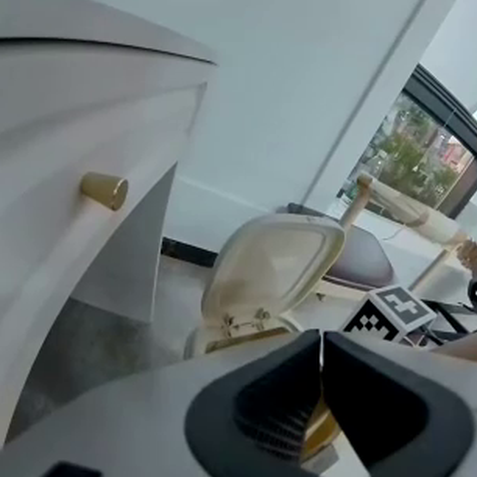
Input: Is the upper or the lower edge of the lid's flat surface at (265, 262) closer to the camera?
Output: the upper edge
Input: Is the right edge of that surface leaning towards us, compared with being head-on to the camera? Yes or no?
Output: no
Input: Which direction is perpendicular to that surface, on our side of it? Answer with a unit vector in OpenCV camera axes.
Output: [0.31, 0.77, -0.56]
